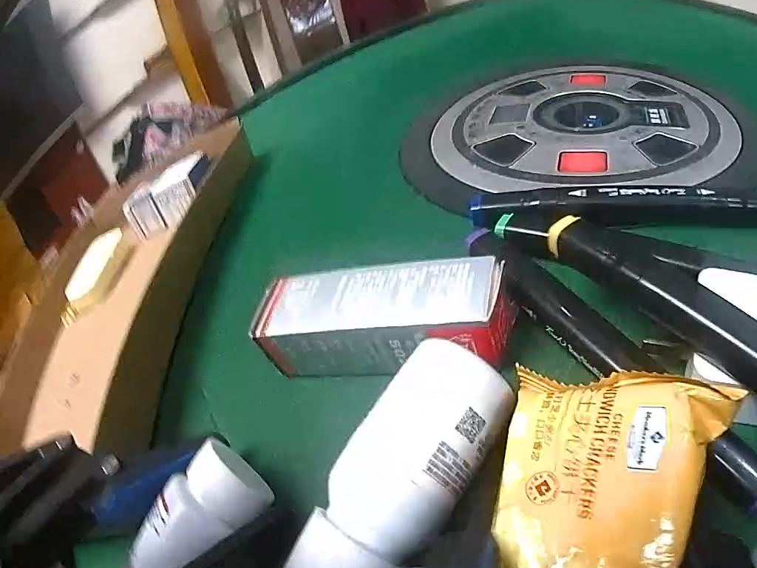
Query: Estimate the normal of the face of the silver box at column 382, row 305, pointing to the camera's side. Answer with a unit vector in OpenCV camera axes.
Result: [-0.38, -0.64, -0.66]
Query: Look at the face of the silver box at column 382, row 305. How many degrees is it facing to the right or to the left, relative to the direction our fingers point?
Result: 2 degrees left
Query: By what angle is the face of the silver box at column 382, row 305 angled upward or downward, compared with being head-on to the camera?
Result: 41 degrees up
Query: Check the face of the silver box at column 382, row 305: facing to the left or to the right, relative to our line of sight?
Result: Left
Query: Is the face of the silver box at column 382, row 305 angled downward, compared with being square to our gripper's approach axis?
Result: No
